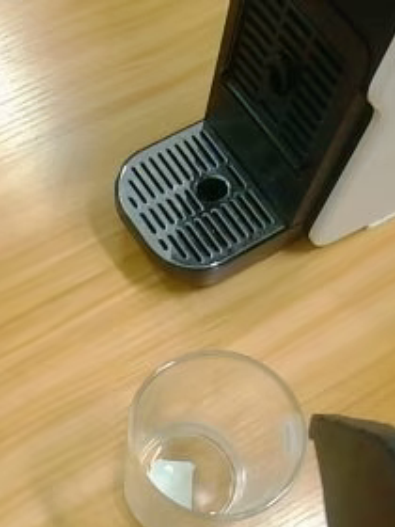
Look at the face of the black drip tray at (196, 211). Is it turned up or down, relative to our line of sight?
up
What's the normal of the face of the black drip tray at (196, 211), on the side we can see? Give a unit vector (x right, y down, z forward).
(0.12, -0.52, -0.85)
